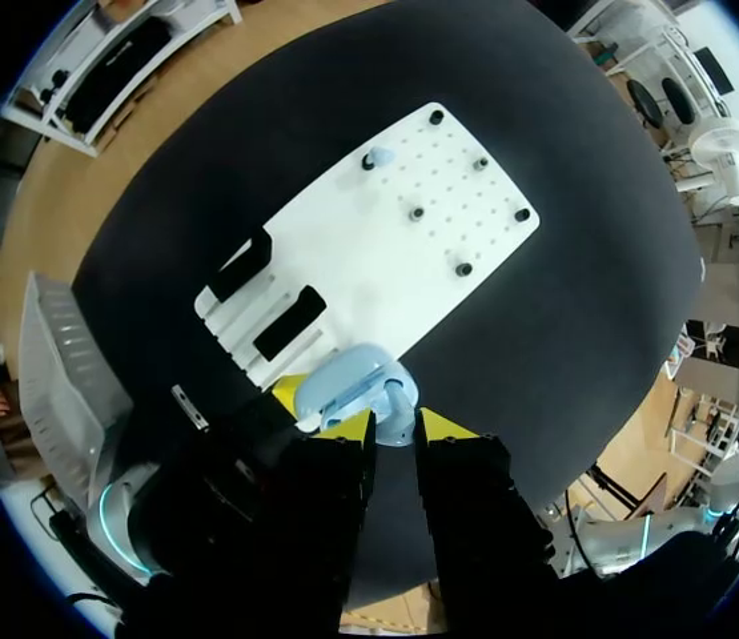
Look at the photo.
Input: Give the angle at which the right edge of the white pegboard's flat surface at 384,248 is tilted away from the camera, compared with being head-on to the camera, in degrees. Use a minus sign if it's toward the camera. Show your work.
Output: Normal (right, down, forward): (0.03, 0.11, -0.99)
Result: 5
